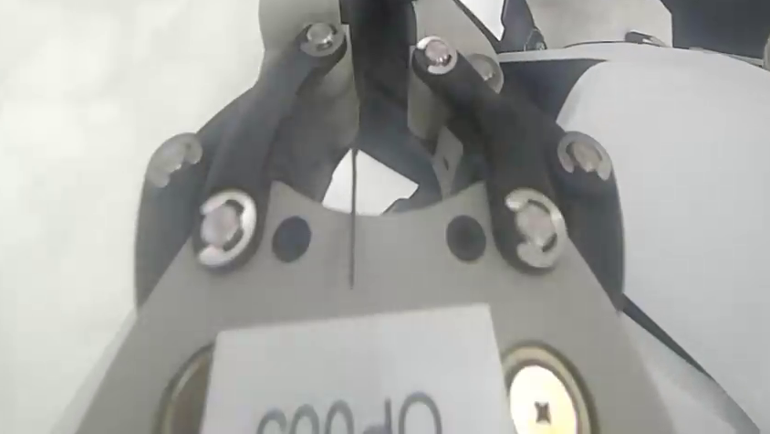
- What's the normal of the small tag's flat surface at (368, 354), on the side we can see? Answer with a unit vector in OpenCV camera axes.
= [-0.01, -0.46, -0.89]
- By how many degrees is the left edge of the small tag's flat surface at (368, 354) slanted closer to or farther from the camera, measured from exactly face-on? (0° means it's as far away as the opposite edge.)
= Farther by 2°
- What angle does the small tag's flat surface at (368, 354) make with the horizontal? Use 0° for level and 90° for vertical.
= 68°
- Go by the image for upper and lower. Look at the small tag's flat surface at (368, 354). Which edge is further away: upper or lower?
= Upper
